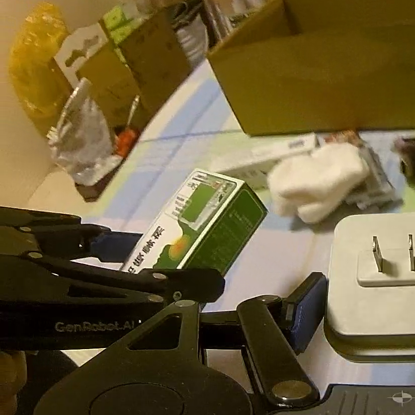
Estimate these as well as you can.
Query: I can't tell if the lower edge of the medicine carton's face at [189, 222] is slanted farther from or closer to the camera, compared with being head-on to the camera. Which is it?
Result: Closer.
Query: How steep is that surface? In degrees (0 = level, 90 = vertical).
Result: 4°.
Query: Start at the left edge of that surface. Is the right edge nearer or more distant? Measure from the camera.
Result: Nearer.
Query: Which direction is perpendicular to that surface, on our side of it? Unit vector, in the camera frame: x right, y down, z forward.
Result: (-0.55, -0.61, -0.57)
